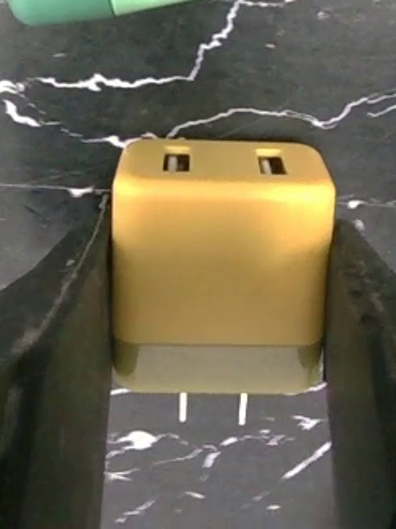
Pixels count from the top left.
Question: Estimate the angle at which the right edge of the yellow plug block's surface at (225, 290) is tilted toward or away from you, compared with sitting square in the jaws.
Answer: away from me by 3°

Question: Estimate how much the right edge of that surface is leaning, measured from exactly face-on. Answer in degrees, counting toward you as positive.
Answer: -3

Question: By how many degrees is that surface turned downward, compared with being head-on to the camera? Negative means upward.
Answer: 25

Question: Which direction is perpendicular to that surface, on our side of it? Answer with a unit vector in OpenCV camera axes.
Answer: [0.02, 0.38, -0.92]

